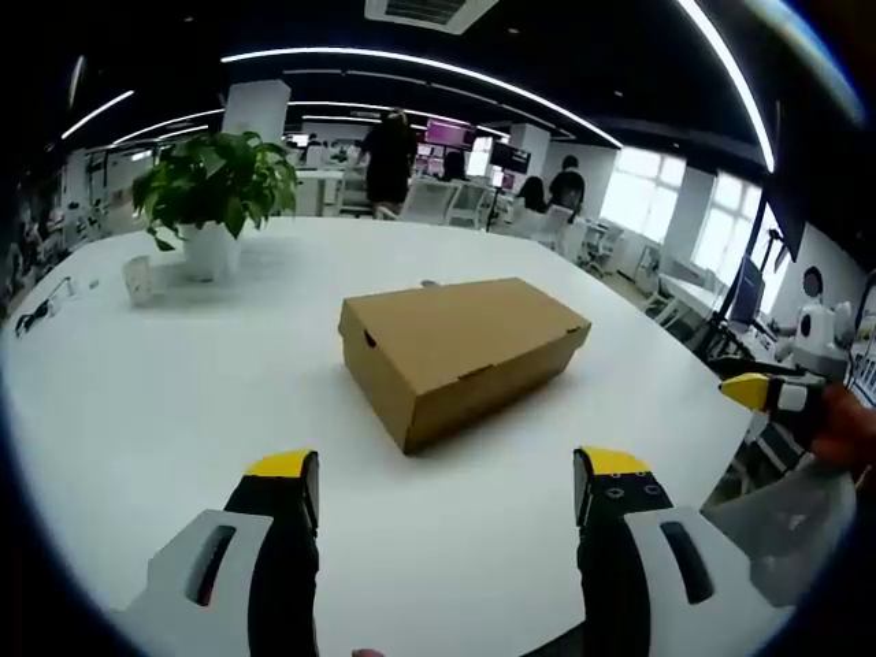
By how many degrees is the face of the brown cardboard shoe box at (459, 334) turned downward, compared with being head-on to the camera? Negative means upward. -57
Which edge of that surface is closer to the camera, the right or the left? Left.
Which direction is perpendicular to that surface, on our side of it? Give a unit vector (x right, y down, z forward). (0.18, -0.83, -0.53)
